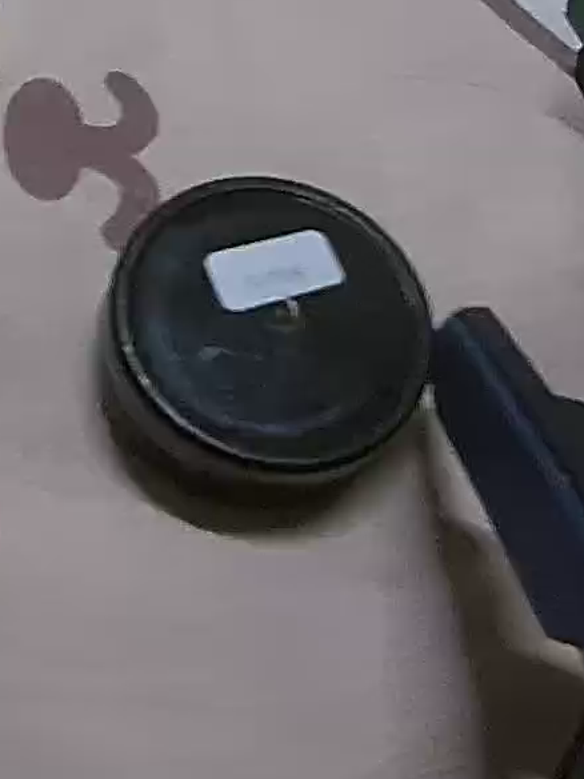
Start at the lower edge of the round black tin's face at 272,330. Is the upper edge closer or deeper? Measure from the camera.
Deeper.
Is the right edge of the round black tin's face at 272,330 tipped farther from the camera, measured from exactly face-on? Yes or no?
Yes.
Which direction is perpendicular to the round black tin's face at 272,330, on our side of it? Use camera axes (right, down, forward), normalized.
(0.28, -0.35, -0.90)
